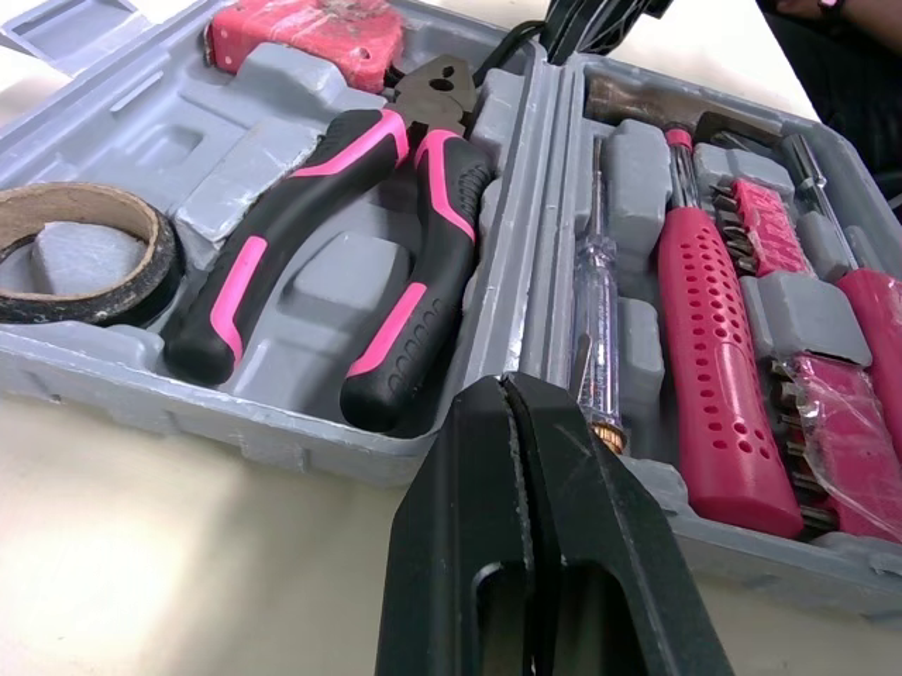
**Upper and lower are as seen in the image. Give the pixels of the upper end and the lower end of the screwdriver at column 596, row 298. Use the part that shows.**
column 596, row 138 and column 595, row 453

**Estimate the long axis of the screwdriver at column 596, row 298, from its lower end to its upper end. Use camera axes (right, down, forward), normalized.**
[0.18, -0.72, 0.67]

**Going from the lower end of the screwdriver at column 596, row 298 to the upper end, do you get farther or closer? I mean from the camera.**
Farther

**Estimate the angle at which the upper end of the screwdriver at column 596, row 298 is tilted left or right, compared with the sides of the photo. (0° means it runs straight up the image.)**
0°

